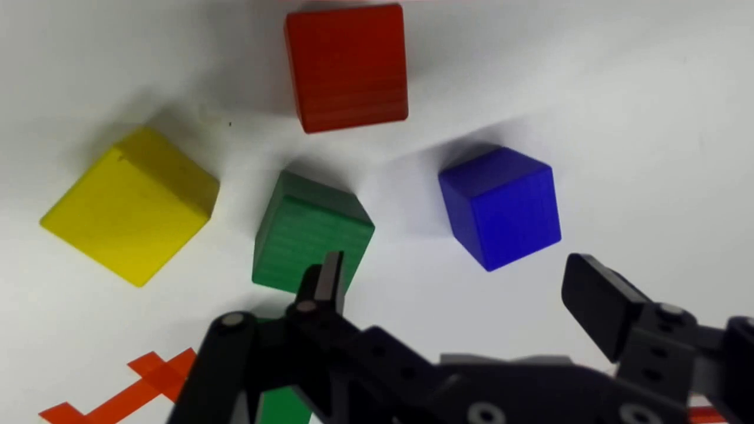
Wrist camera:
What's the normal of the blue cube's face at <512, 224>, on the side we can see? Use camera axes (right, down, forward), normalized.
x=0.25, y=0.36, z=-0.90
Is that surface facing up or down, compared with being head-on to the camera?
down
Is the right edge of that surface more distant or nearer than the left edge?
more distant
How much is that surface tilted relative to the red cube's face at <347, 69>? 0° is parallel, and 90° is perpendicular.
0°
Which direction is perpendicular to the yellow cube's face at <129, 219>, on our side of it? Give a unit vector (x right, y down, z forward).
x=0.24, y=0.37, z=-0.90
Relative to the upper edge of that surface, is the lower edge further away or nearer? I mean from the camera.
further away
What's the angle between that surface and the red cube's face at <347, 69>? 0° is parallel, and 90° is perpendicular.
1°
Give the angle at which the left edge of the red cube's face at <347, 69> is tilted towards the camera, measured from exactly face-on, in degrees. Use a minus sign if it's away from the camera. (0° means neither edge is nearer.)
11
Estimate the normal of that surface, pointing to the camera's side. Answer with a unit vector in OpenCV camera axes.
x=0.25, y=0.37, z=-0.90
